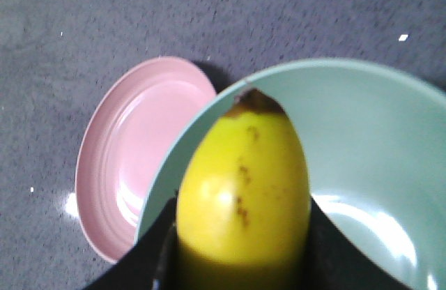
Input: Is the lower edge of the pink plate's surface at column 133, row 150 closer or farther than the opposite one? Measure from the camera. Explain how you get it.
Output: Normal (right, down, forward): (-0.55, -0.21, -0.81)
Result: closer
